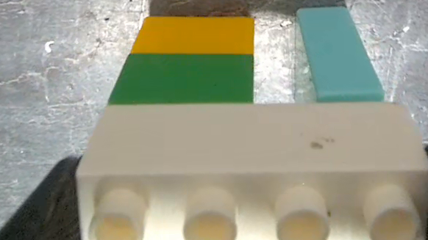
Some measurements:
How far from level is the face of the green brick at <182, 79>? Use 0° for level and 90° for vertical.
89°.
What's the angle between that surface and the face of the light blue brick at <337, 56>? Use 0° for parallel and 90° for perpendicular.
5°.
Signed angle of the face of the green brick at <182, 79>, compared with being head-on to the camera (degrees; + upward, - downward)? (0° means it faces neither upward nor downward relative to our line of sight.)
57
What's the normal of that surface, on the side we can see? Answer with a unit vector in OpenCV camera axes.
[0.01, -0.79, -0.61]
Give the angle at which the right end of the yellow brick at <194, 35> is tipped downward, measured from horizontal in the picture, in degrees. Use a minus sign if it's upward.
0
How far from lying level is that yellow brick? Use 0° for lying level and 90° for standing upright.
0°.
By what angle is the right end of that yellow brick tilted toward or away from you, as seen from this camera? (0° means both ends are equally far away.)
Toward me by 3°.
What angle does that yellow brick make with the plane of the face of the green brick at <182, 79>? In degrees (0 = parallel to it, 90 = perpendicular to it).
0°.
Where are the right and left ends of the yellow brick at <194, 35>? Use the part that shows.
<254, 36> and <131, 35>
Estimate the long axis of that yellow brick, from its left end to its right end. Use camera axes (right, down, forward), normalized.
[1.00, 0.01, -0.01]
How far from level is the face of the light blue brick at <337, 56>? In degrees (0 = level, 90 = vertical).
88°.
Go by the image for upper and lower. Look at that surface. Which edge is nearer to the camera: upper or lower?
The lower edge.
